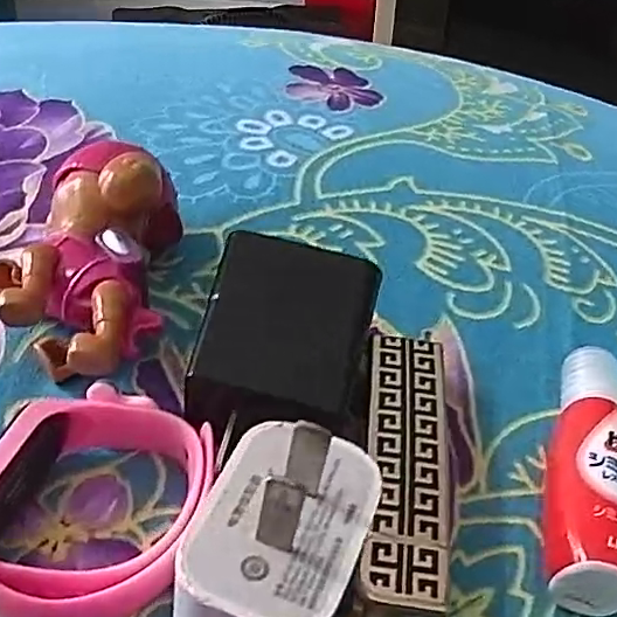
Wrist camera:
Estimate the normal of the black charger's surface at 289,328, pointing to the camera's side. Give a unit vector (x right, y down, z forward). x=0.12, y=-0.65, z=-0.75
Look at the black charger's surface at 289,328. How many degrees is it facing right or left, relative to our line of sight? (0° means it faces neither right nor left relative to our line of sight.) Right by 7°.
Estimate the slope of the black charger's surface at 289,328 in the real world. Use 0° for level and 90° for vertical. 8°.
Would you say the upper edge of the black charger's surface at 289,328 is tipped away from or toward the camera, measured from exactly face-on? Away from the camera.
